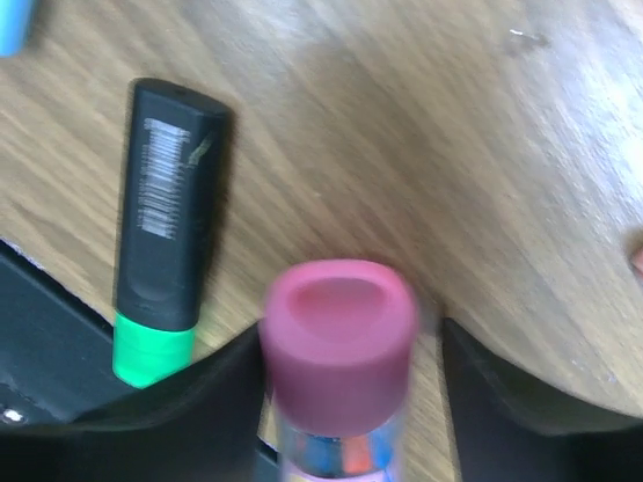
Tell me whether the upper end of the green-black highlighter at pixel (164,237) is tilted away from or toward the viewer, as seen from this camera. Toward
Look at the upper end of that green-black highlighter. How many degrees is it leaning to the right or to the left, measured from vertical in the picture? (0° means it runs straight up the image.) Right by 6 deg
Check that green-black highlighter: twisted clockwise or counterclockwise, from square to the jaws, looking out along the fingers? CW
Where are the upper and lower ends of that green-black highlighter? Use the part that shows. (181,84) and (150,387)
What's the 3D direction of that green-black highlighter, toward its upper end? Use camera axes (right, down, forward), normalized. [0.26, -0.83, -0.50]
